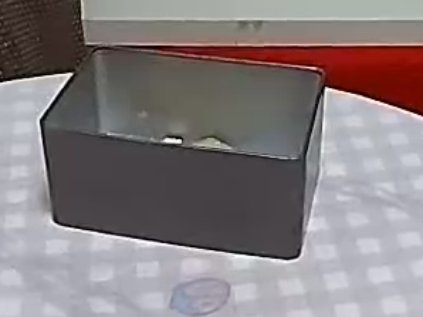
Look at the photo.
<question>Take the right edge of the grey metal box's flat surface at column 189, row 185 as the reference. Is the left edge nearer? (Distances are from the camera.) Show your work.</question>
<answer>Normal (right, down, forward): [-0.22, 0.57, -0.79]
Result: No.</answer>
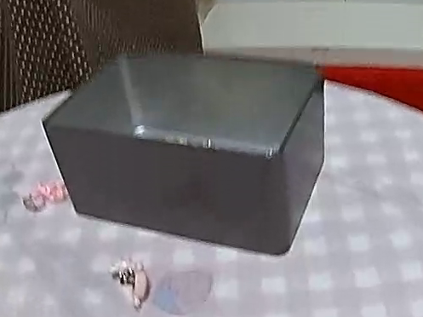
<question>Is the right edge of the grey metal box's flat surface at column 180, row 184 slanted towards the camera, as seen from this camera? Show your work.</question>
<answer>Normal (right, down, forward): [-0.38, 0.60, -0.71]
Result: Yes.</answer>
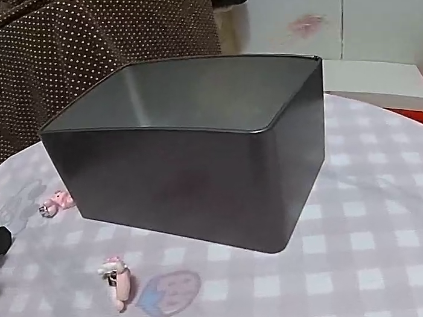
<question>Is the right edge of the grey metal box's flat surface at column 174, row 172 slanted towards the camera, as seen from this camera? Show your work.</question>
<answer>Normal (right, down, forward): [-0.43, 0.56, -0.71]
Result: Yes.</answer>
